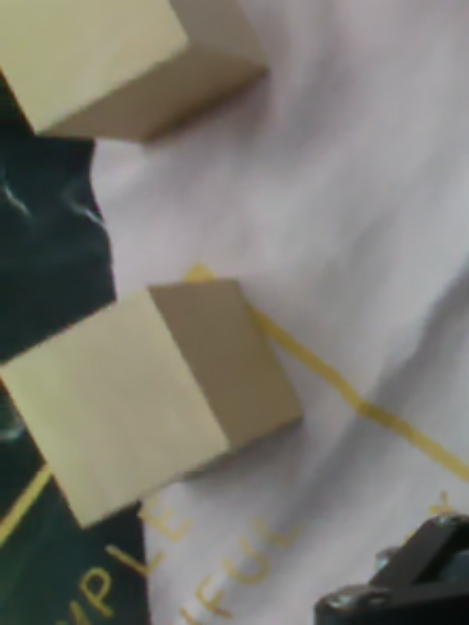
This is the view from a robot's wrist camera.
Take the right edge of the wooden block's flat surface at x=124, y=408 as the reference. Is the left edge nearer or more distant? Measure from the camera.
More distant.
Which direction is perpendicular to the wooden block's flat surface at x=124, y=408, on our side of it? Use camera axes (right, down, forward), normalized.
(-0.45, 0.07, -0.89)
